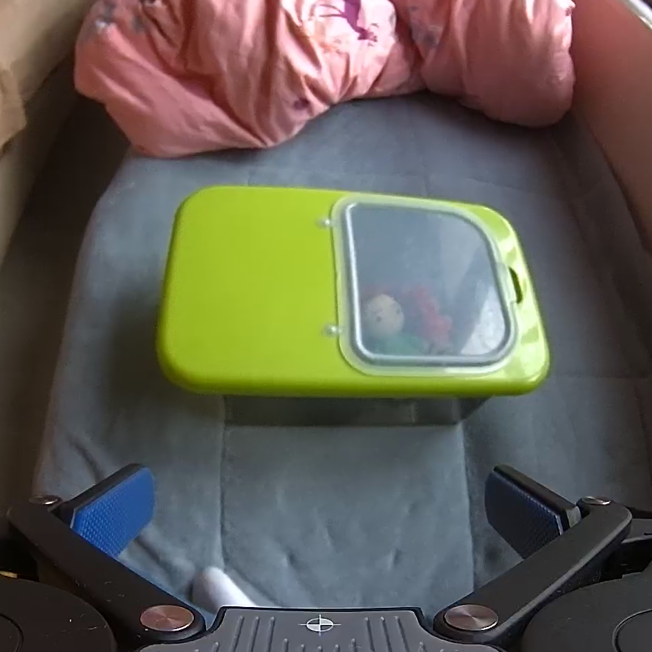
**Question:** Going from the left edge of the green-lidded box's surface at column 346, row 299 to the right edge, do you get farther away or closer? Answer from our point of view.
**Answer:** farther away

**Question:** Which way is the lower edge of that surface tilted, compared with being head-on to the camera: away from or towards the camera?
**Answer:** towards the camera

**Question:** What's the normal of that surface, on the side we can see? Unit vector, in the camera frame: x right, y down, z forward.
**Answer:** x=0.13, y=-0.50, z=-0.85

